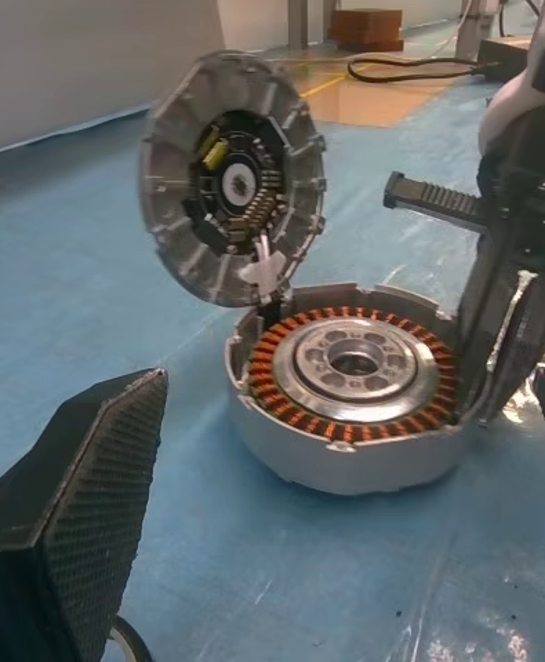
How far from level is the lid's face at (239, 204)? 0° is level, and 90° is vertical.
75°

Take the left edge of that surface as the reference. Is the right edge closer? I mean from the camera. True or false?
false

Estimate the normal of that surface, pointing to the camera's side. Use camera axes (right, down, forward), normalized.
x=0.51, y=0.22, z=-0.83

